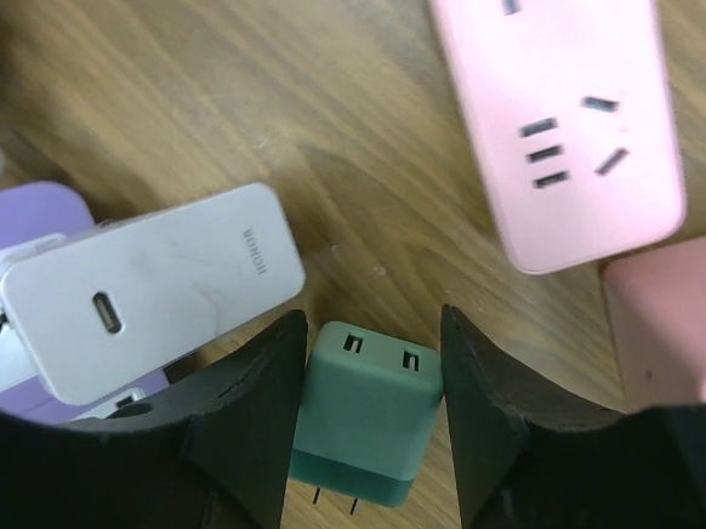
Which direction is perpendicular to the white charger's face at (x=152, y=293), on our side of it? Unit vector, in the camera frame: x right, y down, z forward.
(0.45, 0.01, -0.89)
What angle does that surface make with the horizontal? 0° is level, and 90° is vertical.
40 degrees
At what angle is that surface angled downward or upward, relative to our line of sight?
downward by 4 degrees
